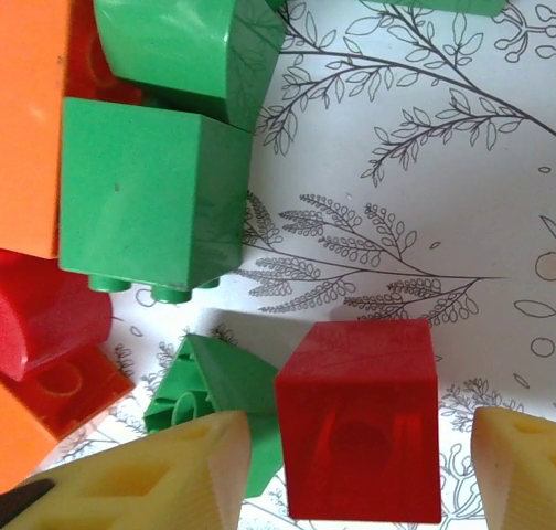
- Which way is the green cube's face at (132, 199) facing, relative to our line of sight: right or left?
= left
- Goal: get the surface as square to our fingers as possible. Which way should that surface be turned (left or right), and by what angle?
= turn it 6 deg right
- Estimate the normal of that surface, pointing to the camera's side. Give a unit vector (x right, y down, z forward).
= (-0.27, 0.16, -0.95)
